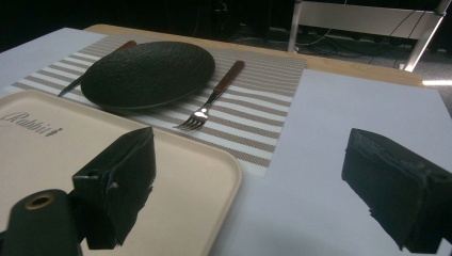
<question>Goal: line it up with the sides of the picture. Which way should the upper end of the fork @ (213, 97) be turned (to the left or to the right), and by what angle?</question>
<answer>Turn it 37 degrees to the left</answer>
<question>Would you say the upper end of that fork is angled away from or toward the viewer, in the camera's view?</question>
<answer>Away from the viewer</answer>
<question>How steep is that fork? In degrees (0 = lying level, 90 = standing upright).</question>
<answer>3 degrees</answer>
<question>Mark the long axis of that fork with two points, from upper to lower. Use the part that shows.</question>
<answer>(242, 60) and (185, 134)</answer>
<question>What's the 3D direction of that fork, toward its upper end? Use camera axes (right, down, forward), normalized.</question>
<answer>[0.41, -0.67, 0.62]</answer>
